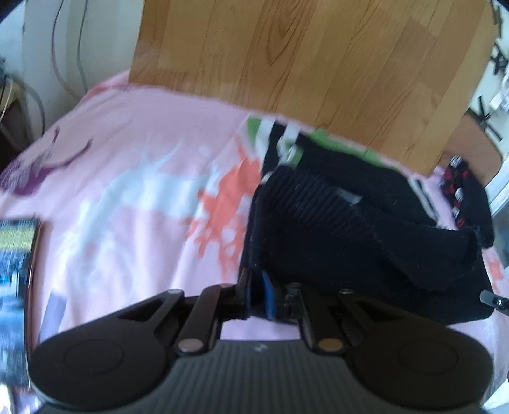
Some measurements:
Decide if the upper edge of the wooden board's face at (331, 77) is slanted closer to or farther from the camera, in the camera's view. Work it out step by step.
Normal (right, down, forward): [-0.05, 0.68, -0.73]
Result: Closer to the camera

